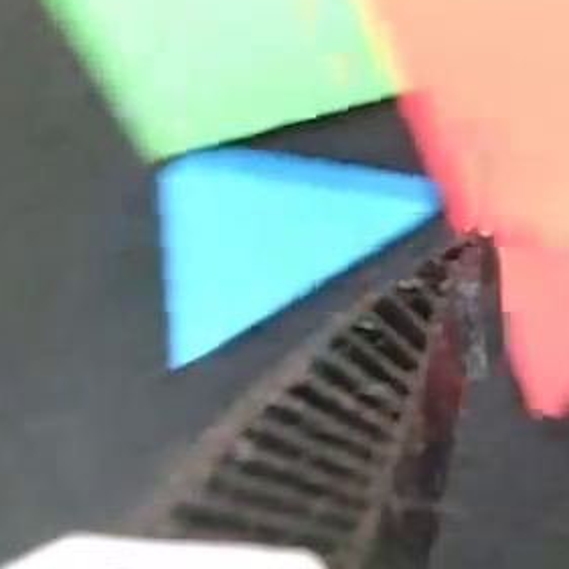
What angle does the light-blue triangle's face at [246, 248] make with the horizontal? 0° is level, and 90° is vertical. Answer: 1 deg
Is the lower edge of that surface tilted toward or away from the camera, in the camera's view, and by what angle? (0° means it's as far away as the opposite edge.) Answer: Away from the camera by 33 deg
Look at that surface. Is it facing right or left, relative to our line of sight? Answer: Left
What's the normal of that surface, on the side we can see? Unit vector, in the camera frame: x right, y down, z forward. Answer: [-0.19, 0.56, -0.81]
